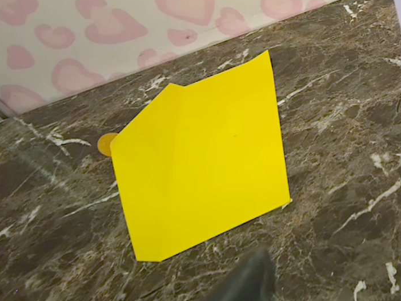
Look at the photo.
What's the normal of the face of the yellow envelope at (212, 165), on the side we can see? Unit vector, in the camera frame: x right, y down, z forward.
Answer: (-0.47, -0.60, -0.65)
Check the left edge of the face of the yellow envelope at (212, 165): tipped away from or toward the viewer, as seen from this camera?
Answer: Away
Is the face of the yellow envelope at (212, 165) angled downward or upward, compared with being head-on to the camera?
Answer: Up
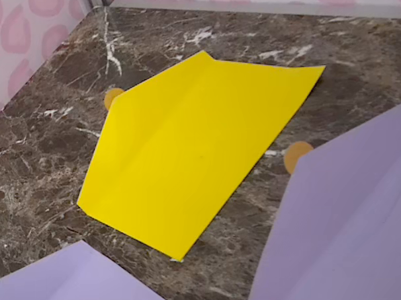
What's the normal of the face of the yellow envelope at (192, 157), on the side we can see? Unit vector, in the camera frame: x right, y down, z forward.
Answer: (-0.19, -0.65, -0.73)
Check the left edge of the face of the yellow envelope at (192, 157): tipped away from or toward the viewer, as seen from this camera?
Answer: Away
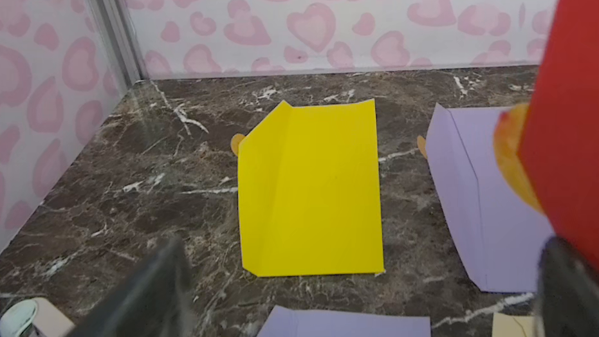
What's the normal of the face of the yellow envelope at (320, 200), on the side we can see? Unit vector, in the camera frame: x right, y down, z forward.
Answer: (-0.13, -0.68, -0.72)
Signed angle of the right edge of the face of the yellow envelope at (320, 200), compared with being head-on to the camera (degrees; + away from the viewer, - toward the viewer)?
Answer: -8
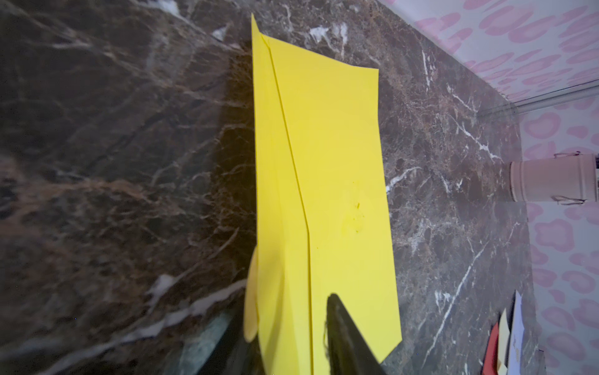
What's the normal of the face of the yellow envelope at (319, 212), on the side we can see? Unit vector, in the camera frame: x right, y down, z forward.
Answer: (0.62, -0.07, -0.78)
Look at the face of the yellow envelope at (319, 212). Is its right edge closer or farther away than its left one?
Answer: Farther away
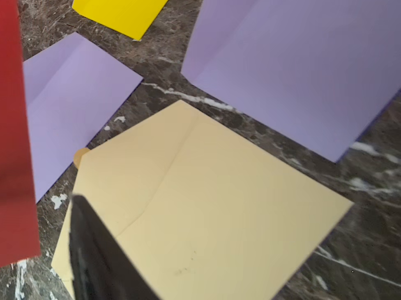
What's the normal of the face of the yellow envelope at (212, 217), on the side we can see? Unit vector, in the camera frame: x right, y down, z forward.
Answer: (-0.13, -0.21, -0.97)
